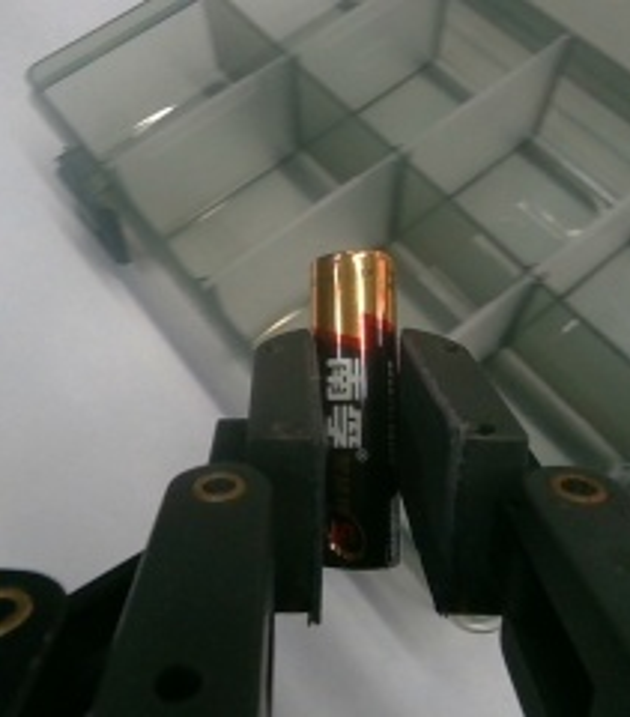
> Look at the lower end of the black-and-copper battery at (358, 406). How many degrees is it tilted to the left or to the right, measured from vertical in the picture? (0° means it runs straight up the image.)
2 degrees right
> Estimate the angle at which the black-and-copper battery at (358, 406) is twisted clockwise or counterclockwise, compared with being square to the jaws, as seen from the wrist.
2 degrees CCW
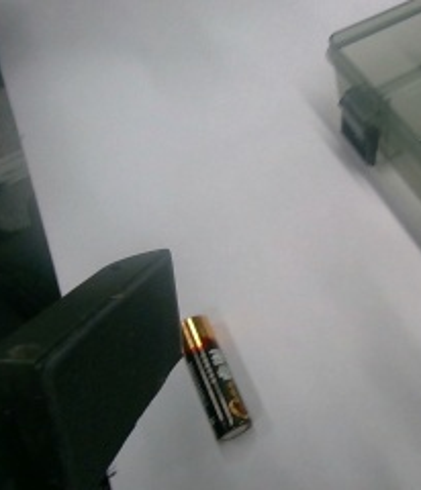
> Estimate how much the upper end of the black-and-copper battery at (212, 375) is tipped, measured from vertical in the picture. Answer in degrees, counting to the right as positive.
-21
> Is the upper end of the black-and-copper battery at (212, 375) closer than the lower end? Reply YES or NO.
NO
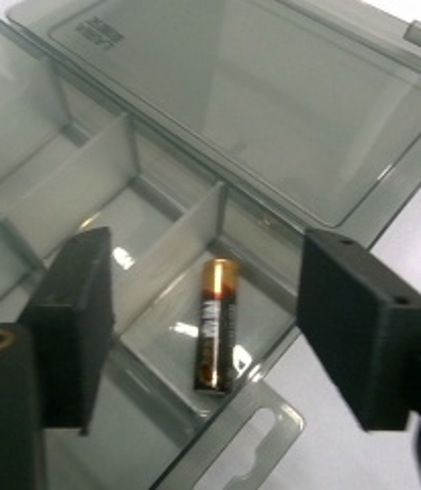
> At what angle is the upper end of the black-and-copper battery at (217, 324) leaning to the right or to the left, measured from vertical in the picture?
4 degrees right
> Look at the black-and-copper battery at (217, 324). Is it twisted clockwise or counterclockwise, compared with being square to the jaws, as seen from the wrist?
CW
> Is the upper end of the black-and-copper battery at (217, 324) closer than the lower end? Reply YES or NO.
NO
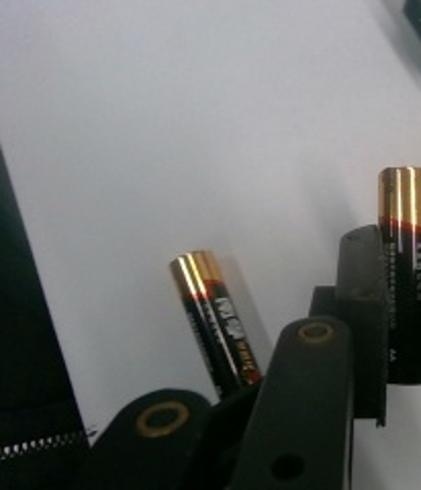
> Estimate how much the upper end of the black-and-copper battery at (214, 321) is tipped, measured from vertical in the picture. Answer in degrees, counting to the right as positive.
-21
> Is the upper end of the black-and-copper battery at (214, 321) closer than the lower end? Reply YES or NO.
NO
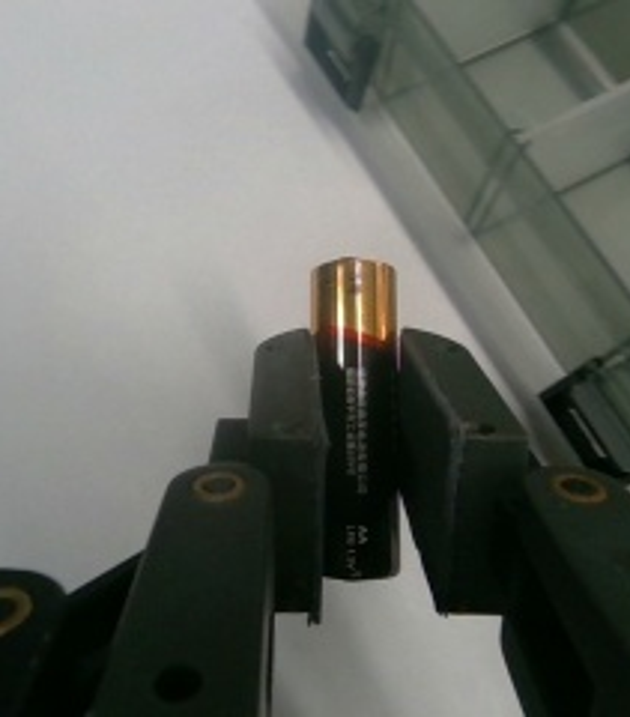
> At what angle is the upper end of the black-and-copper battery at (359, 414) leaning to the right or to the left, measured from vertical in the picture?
1 degree left
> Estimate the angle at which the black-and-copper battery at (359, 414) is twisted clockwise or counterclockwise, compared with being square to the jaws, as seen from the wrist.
0 degrees
